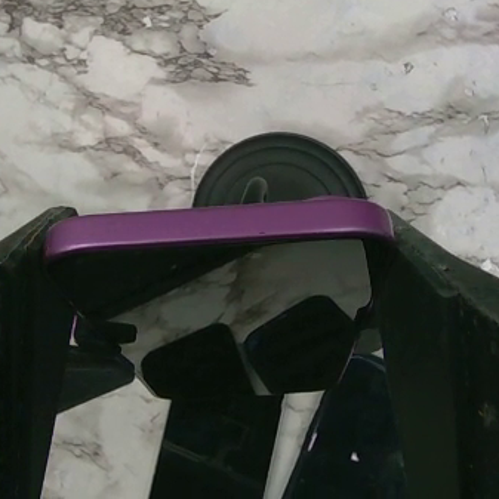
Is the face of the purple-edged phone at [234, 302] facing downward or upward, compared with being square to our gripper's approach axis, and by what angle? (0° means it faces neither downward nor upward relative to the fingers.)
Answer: 0 deg.
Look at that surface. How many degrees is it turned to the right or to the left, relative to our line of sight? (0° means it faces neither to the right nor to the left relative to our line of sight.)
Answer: 6 deg to the right.
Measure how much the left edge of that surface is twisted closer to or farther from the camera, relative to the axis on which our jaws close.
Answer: 3 deg closer to the camera.
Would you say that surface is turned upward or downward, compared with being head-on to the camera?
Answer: Downward.
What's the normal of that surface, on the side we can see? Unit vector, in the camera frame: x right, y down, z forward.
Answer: [0.05, 0.86, -0.50]
